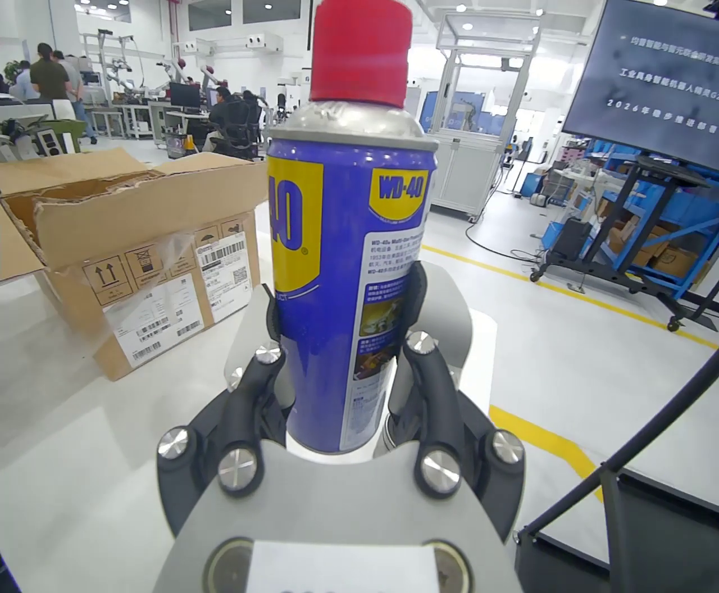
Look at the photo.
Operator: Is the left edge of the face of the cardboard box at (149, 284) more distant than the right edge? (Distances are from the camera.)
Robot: No
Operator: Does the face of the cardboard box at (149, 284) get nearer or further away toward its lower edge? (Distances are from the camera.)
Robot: Further away
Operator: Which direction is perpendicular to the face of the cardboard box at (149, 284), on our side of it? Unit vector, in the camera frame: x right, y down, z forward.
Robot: [0.83, 0.42, -0.35]
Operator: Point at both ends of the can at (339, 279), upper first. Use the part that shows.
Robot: (339, 101) and (338, 453)
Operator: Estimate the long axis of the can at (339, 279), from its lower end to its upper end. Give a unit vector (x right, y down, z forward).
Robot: [0.04, -0.89, -0.46]
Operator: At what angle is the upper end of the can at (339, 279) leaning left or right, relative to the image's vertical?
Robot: 0 deg
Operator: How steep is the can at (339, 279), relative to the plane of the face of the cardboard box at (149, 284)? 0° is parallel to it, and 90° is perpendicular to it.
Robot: 11 deg
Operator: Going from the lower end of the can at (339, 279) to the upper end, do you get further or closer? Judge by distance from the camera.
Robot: Closer
